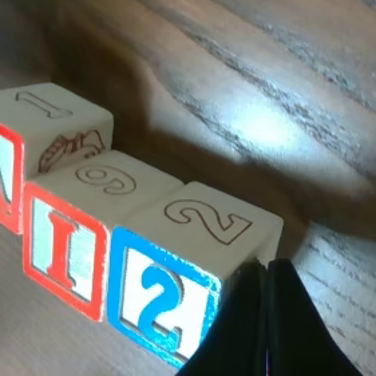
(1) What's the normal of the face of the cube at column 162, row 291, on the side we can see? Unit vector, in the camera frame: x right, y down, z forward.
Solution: [-0.58, 0.31, -0.75]
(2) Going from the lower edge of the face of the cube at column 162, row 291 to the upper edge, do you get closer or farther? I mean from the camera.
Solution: Closer
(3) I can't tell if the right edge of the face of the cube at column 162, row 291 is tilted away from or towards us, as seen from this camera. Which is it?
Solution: Towards
